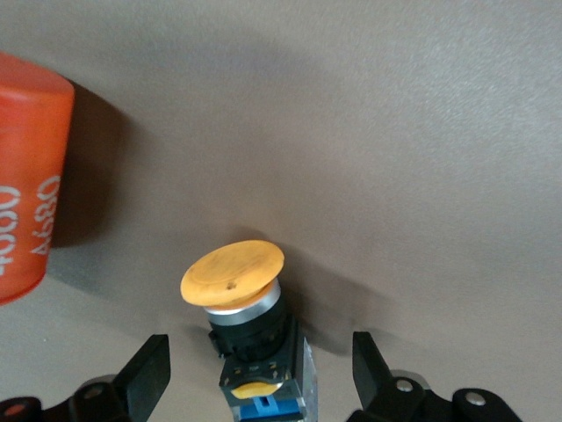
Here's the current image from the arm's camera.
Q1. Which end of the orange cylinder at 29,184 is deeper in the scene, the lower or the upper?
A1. lower

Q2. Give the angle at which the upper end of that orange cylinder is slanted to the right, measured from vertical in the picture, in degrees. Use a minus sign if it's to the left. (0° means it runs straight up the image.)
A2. 6

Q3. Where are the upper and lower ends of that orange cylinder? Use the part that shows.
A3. 42,64 and 16,302

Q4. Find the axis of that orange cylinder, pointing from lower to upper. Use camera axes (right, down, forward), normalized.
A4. (0.35, -0.87, -0.34)

